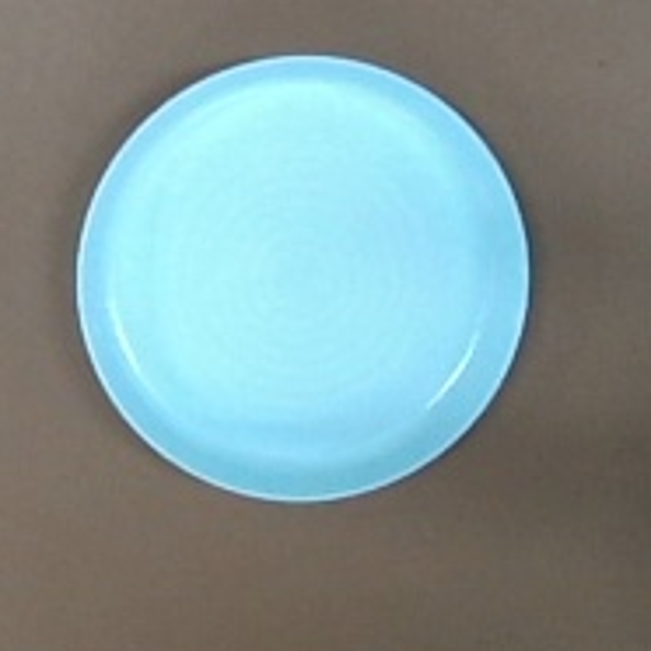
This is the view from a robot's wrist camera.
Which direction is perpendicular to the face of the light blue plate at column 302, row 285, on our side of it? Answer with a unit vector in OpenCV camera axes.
(0.08, 0.17, -0.98)

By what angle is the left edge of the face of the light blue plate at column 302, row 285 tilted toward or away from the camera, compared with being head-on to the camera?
Toward the camera by 4 degrees

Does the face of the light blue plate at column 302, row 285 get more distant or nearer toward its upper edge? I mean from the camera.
Nearer

